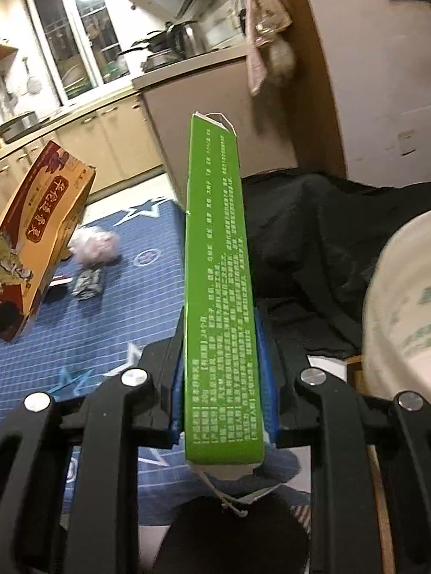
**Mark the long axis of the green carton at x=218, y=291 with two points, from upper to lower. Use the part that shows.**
x=211, y=112 and x=227, y=469

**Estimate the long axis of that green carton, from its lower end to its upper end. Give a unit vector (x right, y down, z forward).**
[-0.03, -0.90, 0.43]

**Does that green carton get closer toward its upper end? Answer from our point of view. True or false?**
False

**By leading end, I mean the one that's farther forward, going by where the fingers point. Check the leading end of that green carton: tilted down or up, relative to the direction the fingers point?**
Up

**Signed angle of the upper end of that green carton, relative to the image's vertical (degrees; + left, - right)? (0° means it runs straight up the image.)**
3

